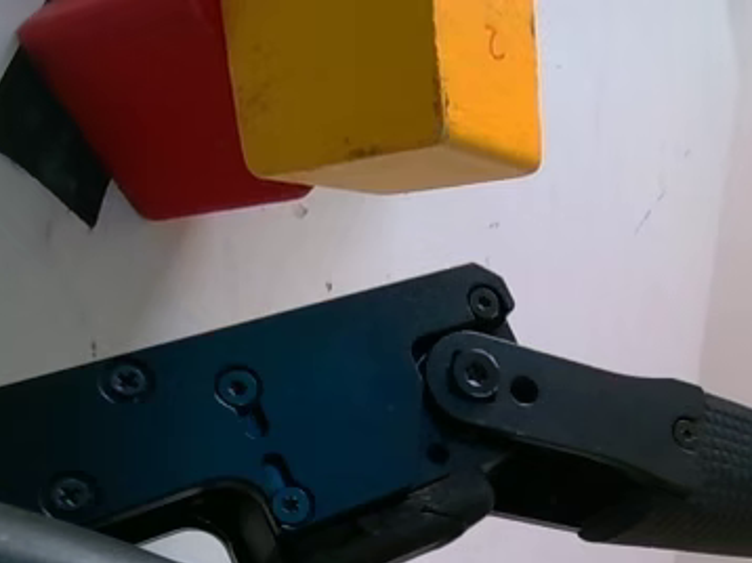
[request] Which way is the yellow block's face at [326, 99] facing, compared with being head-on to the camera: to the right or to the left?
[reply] to the left
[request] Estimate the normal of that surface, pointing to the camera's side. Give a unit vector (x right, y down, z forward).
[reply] (-0.50, 0.04, -0.87)
